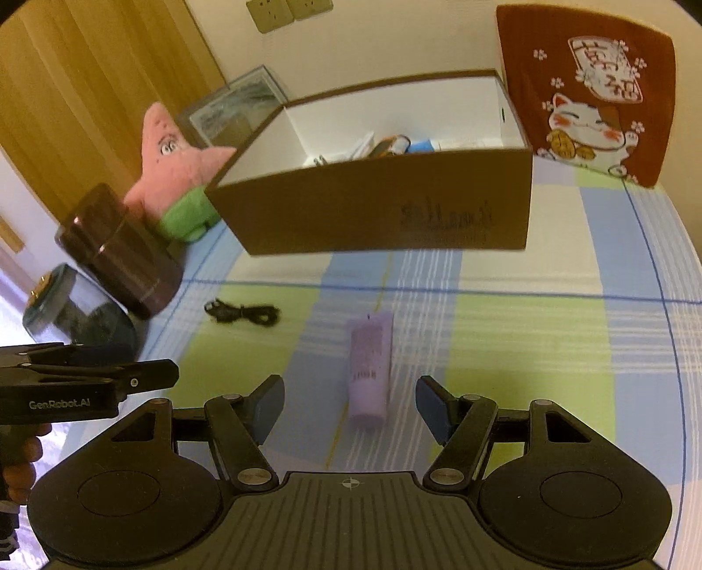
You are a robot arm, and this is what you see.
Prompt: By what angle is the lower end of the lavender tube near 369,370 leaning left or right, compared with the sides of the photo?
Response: Left by 1°.

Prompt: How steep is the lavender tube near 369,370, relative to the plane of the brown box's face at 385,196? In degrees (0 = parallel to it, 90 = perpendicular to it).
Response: 68°.

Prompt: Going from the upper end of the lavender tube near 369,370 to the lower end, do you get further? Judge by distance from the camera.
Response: No.

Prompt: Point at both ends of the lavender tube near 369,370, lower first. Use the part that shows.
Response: 368,428 and 370,311

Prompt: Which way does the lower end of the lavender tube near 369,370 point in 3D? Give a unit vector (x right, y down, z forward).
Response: (-0.05, 0.60, -0.80)

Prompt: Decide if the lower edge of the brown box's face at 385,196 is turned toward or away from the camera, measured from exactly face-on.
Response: Away.

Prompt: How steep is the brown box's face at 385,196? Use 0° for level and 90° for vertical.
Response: 88°.

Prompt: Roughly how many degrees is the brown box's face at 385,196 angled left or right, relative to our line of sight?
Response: Left by 12°.

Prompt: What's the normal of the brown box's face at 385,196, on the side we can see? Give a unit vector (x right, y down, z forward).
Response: (-0.22, 0.81, -0.54)

